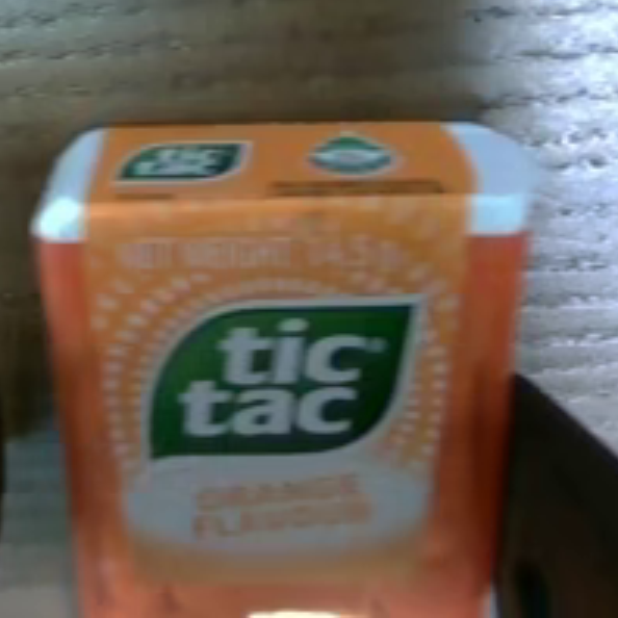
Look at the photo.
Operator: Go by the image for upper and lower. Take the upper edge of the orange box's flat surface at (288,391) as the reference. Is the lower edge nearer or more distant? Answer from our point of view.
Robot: more distant
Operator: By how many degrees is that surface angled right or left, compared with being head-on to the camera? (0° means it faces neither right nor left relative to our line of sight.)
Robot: 4° right
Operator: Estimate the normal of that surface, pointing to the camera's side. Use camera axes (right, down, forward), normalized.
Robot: (0.07, 0.50, -0.86)
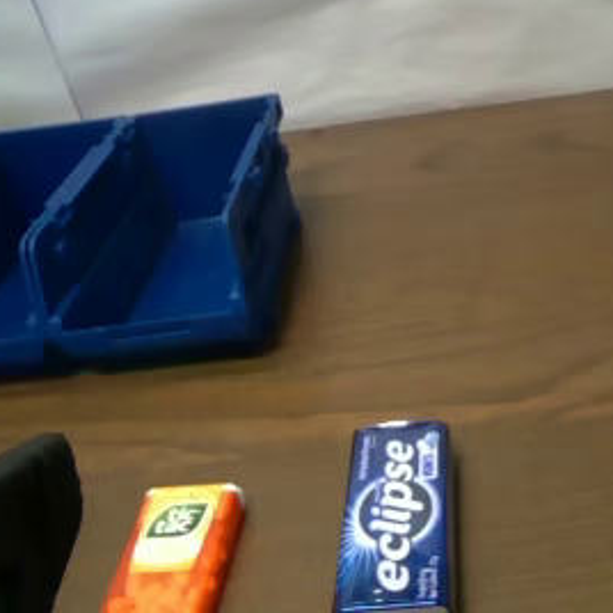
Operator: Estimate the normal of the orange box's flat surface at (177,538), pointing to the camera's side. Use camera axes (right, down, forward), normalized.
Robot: (-0.19, -0.78, -0.60)
